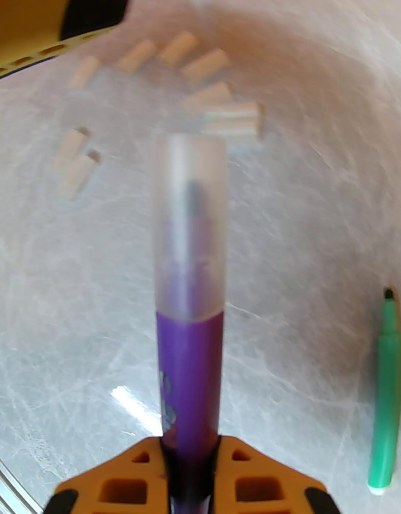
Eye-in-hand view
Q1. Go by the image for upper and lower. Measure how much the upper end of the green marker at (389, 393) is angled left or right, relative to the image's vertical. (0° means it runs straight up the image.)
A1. right by 3 deg

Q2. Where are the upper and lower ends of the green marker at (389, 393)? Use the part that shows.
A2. (387, 288) and (376, 495)

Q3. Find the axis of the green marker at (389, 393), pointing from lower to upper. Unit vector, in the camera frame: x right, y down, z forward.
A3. (-0.01, -0.97, 0.25)

